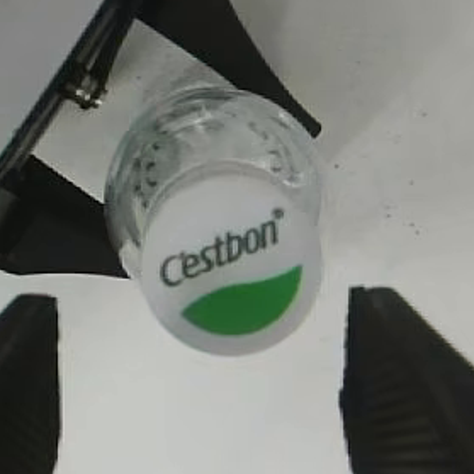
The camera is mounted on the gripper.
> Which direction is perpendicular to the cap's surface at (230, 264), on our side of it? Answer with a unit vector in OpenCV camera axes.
x=0.04, y=0.14, z=-0.99
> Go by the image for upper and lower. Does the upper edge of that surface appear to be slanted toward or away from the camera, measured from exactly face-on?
Toward
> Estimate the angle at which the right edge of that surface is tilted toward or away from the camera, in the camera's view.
2° away
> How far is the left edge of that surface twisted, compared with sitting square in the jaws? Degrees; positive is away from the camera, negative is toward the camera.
1
